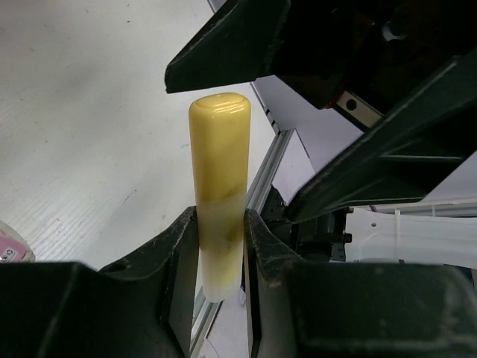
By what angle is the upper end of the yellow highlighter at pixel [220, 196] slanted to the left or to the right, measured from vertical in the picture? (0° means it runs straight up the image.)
1 degree to the left
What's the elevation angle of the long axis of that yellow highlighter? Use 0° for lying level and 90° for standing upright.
27 degrees
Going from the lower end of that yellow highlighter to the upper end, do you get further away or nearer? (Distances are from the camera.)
Nearer
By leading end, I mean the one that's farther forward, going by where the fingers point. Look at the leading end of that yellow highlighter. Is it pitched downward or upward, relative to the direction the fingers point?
Upward
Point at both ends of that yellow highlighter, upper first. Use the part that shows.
[218, 93] and [222, 301]
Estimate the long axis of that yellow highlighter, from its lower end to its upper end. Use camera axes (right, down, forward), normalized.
[0.02, -0.83, -0.56]
